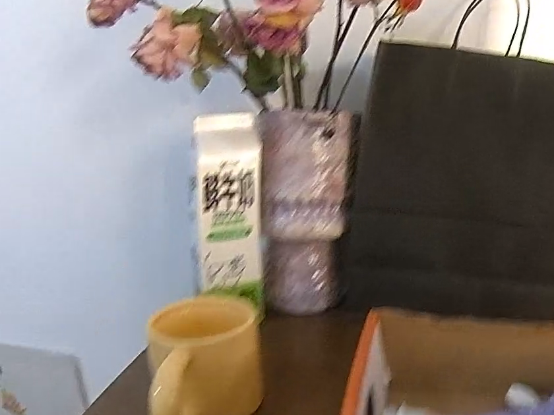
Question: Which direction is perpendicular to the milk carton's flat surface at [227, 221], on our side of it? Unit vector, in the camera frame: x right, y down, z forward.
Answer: x=0.32, y=0.14, z=-0.94

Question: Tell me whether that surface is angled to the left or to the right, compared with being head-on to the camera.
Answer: right

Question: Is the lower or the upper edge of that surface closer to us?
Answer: upper

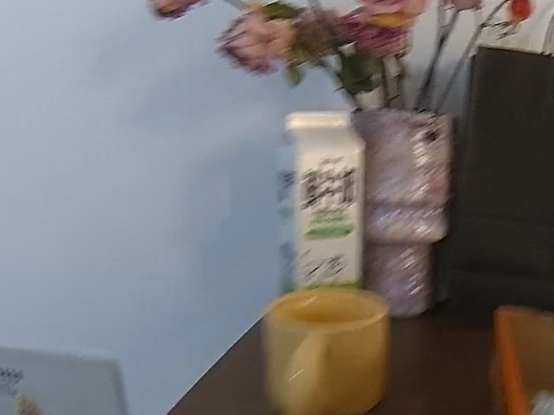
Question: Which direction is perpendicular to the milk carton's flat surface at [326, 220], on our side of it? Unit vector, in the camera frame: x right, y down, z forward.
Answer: x=0.27, y=0.11, z=-0.95

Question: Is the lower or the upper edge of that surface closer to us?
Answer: upper

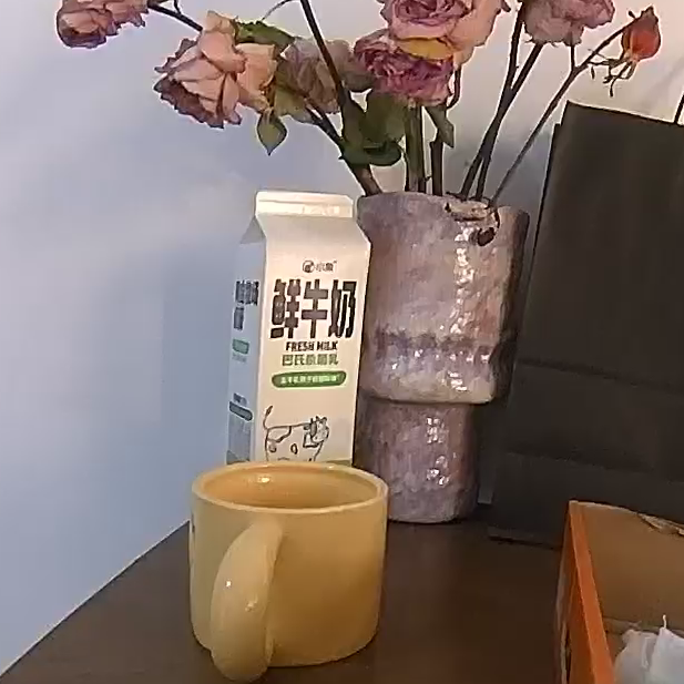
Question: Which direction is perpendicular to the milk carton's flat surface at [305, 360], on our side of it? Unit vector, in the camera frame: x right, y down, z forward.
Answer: x=0.38, y=0.09, z=-0.92

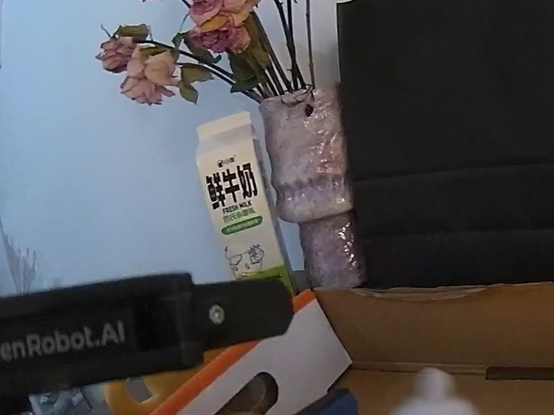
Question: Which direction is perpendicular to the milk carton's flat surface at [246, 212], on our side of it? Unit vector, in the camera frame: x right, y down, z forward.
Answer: x=-0.07, y=0.12, z=-0.99

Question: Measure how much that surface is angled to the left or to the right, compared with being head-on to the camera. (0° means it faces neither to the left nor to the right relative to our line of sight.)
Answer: left by 8°

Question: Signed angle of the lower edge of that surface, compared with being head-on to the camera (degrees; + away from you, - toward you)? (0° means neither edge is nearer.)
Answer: 8

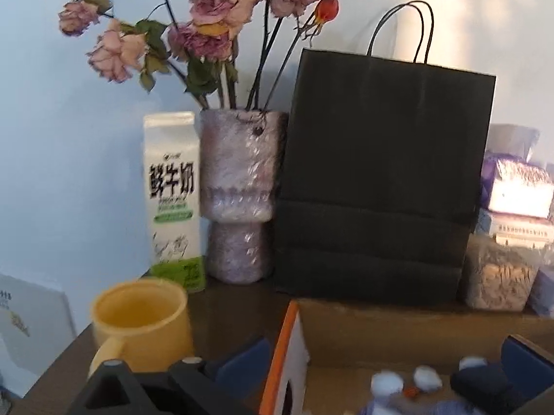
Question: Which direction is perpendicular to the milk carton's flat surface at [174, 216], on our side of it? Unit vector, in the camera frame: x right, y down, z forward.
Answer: x=0.42, y=0.23, z=-0.88

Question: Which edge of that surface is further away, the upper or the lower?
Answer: lower

